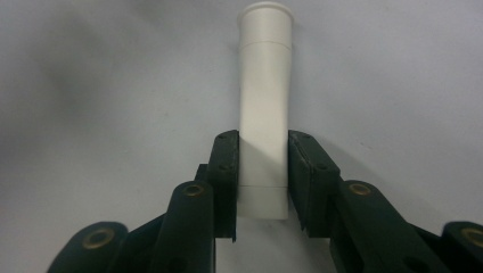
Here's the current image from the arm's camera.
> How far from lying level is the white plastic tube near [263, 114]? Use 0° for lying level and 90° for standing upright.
4°.
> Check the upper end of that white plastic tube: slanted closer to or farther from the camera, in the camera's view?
Farther from the camera.
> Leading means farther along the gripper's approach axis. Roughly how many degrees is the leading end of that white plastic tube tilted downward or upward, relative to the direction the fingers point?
Upward by 65°.
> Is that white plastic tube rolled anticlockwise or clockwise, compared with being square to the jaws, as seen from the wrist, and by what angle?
Clockwise by 2°.
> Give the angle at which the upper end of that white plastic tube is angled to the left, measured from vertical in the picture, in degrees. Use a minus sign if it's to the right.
-1
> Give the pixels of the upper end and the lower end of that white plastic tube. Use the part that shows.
[265, 1] and [261, 218]
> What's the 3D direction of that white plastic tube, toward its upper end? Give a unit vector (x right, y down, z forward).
x=0.03, y=-0.99, z=0.12
